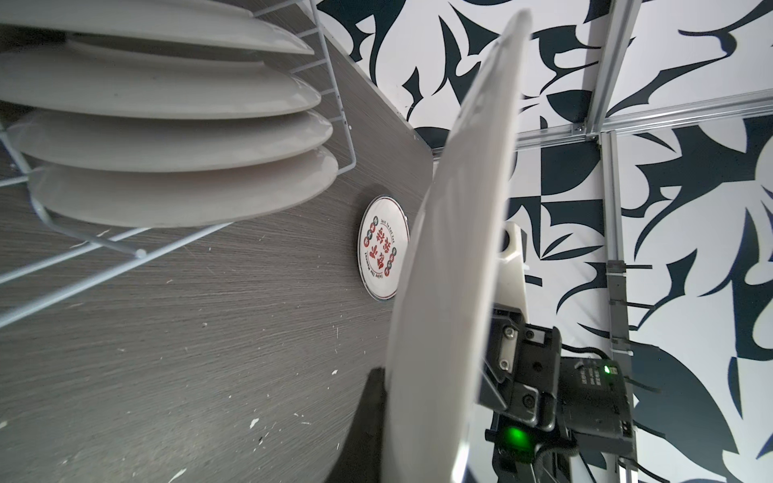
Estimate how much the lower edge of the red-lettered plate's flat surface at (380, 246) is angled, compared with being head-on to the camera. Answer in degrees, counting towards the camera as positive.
-1
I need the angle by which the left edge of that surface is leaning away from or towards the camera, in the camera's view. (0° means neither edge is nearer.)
towards the camera by 58°
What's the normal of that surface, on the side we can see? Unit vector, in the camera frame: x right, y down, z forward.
(0.86, 0.00, -0.50)
